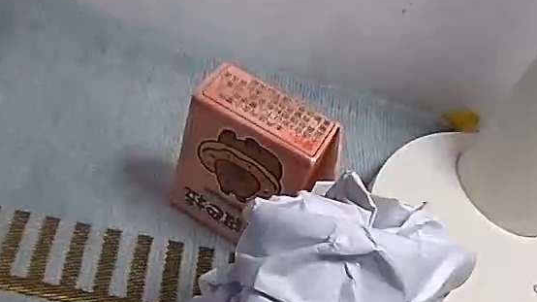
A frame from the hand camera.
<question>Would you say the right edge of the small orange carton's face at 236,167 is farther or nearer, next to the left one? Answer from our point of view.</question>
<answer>Nearer.</answer>
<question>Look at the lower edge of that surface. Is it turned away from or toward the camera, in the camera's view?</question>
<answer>Away from the camera.</answer>
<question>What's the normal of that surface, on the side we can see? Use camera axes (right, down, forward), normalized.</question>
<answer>[-0.44, 0.59, -0.68]</answer>
